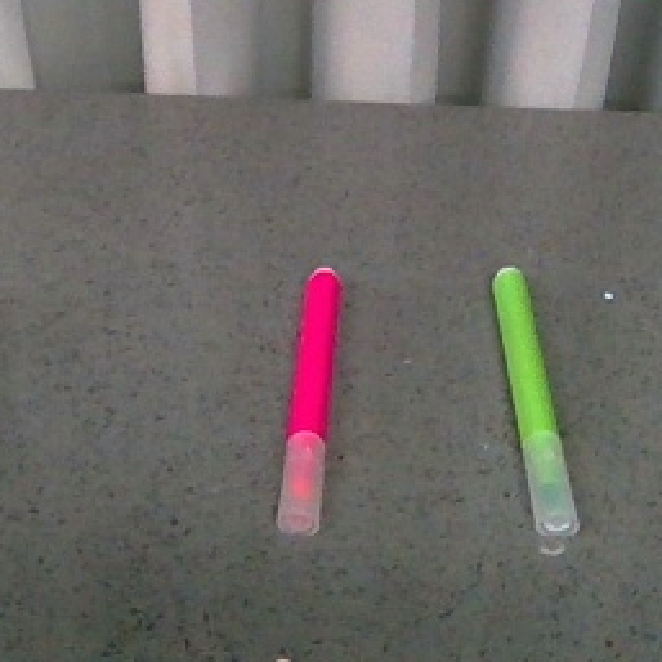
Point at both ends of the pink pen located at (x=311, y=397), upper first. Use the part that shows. (x=325, y=268) and (x=297, y=535)
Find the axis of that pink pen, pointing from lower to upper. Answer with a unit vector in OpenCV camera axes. [0.07, -0.71, 0.70]
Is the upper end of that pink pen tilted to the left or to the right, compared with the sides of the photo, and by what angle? 6° to the right
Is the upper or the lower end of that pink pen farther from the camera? The upper end
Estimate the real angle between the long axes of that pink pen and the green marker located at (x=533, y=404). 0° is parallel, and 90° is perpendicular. 3°
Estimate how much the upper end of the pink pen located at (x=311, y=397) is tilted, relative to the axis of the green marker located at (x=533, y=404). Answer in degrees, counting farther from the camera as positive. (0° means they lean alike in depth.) 0
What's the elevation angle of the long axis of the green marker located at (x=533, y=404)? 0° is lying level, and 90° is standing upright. 1°
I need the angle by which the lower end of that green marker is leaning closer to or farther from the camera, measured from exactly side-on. 41° closer to the camera
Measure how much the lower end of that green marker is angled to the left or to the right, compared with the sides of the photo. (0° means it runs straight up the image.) 11° to the right
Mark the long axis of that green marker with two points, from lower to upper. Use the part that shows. (x=562, y=552) and (x=506, y=268)
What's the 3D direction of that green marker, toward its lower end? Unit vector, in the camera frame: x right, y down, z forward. [-0.02, 0.71, -0.70]
